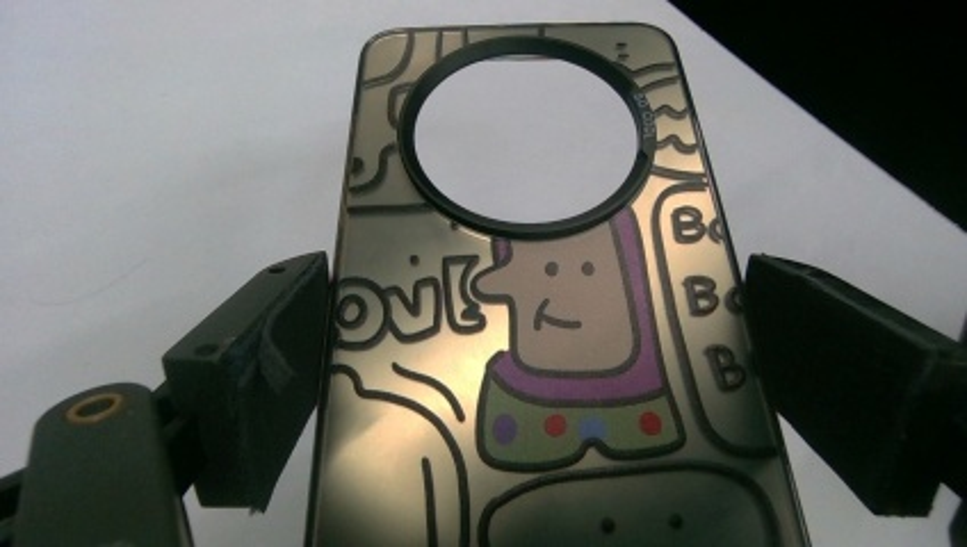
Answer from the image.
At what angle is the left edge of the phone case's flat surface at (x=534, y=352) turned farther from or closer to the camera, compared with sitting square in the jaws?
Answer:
Farther by 2°.
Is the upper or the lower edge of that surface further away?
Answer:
Upper.
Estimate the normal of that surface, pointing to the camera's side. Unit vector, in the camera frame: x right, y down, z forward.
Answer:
x=-0.03, y=-0.41, z=-0.91
